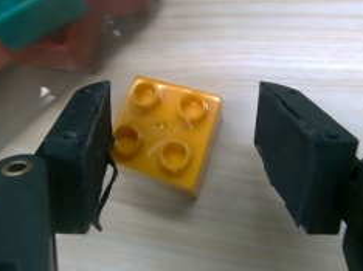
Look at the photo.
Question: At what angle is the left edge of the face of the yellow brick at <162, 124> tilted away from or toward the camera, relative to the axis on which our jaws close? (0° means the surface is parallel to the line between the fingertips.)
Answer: 12 deg away.

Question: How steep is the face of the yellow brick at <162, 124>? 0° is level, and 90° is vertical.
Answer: 1 deg.

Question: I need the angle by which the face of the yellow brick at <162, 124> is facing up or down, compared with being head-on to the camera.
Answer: 20 deg up.

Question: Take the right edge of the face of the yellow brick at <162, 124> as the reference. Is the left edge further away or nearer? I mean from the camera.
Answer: Further away.

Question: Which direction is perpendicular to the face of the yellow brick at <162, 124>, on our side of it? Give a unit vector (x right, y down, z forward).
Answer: [-0.14, -0.31, -0.94]

